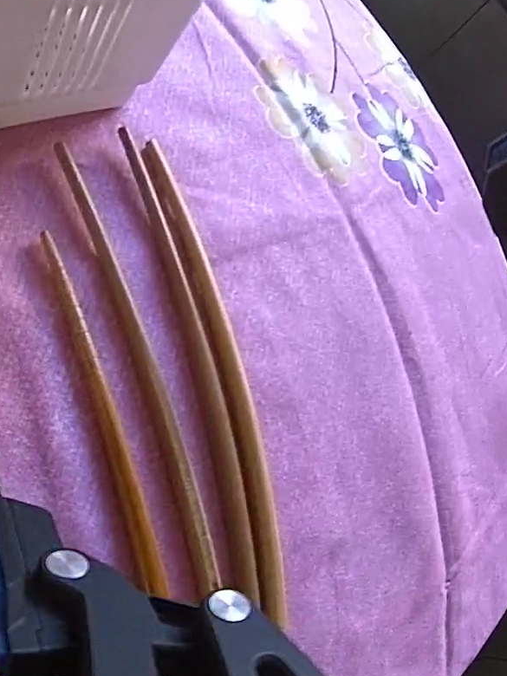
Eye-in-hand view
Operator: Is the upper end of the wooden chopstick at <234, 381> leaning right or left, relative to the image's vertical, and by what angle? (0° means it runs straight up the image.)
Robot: left by 15 degrees
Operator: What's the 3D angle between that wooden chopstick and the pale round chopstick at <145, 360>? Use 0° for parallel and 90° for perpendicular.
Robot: 4 degrees
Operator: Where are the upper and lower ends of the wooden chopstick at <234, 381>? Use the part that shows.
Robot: <148, 142> and <276, 629>
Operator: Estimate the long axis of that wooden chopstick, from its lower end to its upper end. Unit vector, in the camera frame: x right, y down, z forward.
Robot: [-0.31, -0.95, 0.02]
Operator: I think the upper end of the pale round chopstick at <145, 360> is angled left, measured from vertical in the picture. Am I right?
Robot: yes
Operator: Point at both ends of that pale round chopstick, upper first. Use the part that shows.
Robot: <57, 144> and <206, 584>
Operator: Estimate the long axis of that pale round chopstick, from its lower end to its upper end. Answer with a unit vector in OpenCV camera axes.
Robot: [-0.35, -0.94, -0.02]
